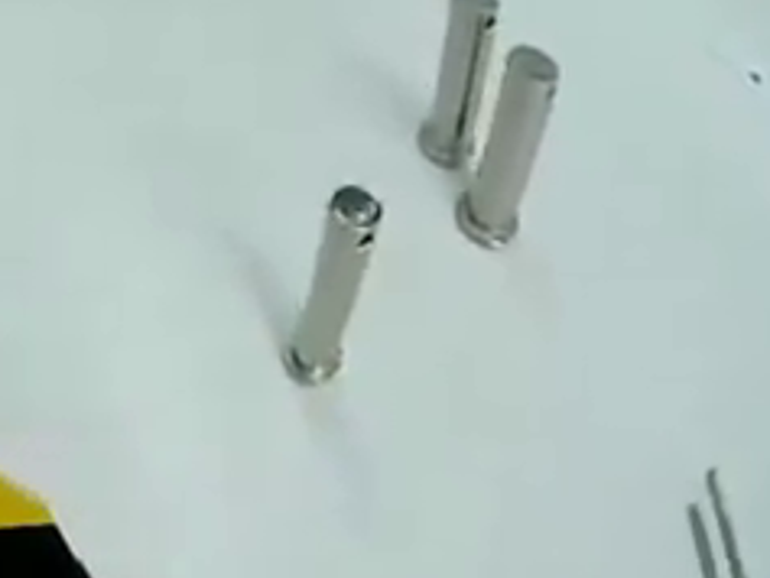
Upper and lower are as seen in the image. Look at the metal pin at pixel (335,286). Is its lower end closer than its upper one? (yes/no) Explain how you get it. Ends: lower (302,382); upper (361,188)
Axis, upper to lower (right, down, forward): (-0.24, 0.61, 0.76)
Result: no
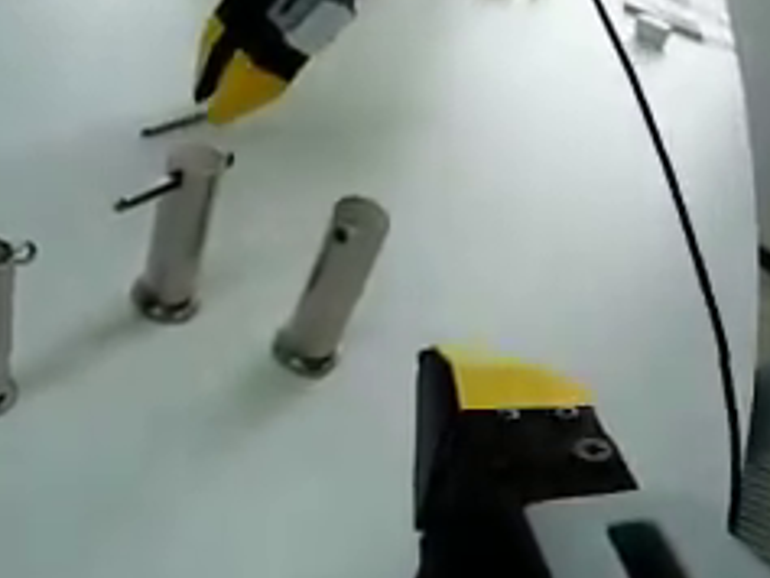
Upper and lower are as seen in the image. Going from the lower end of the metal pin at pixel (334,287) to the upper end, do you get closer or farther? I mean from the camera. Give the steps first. Ends: upper (369,199); lower (295,372)
Axis, lower to upper (right, down, forward): (0.33, -0.72, -0.61)
Result: closer
